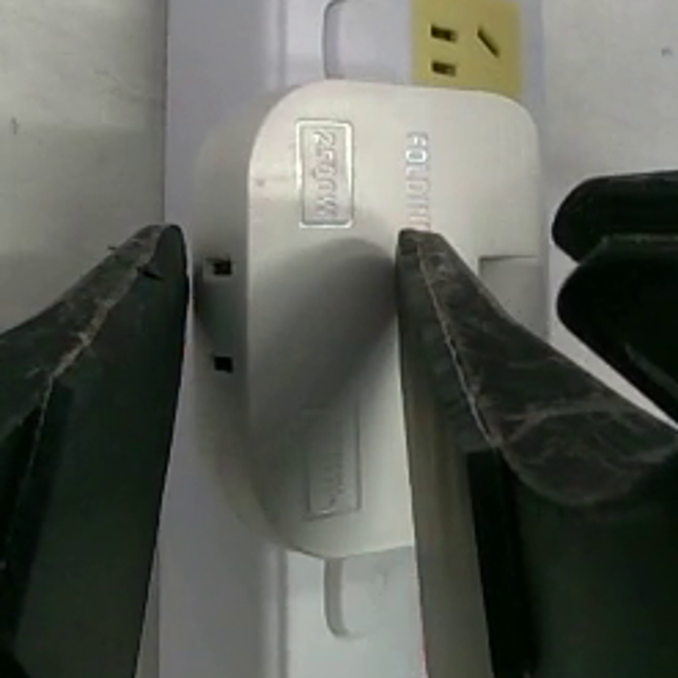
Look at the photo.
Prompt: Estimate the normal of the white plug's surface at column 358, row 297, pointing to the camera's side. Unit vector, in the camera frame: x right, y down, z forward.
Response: x=0.55, y=0.10, z=-0.83

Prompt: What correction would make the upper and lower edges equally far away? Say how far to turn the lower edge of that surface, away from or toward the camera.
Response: turn it toward the camera by 5°

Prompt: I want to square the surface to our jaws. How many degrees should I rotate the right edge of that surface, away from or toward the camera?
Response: turn it toward the camera by 33°

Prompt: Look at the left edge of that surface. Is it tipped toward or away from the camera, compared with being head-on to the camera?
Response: toward

